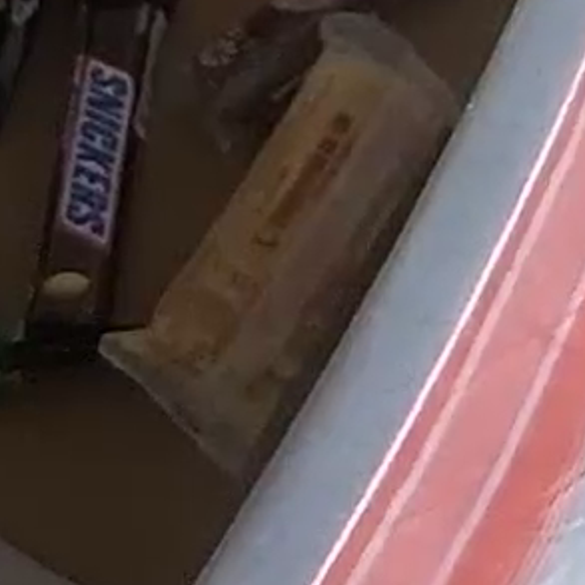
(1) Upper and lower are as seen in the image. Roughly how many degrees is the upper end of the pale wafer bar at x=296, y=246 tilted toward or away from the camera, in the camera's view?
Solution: Away by 9°
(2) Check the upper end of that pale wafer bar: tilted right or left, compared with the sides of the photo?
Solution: Right
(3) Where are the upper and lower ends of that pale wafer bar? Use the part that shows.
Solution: x=413, y=37 and x=172, y=450
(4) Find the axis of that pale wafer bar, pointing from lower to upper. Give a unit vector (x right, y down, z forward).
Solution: x=0.49, y=-0.87, z=0.12
